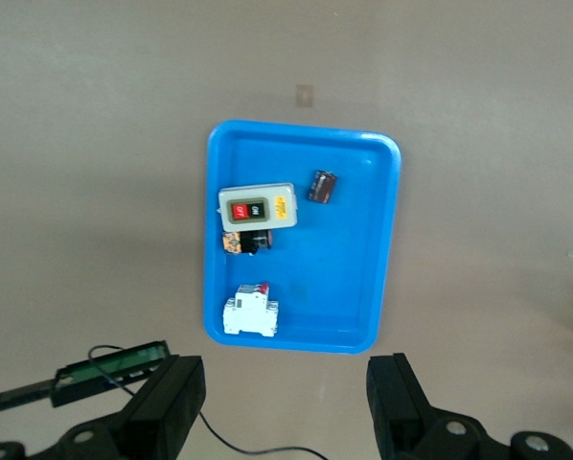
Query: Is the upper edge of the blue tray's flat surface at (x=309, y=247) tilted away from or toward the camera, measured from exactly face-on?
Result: toward the camera
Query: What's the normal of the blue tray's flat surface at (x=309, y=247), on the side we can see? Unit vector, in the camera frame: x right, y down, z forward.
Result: [-0.05, 0.23, -0.97]
